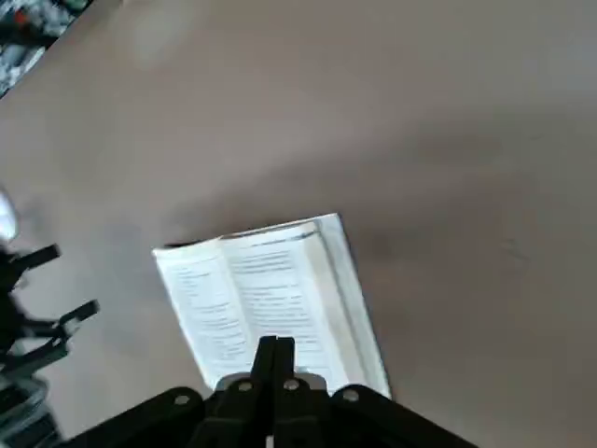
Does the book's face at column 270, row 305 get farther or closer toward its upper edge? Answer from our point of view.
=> closer
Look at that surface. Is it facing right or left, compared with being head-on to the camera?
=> left
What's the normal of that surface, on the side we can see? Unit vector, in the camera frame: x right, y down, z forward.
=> x=-0.56, y=0.29, z=-0.78
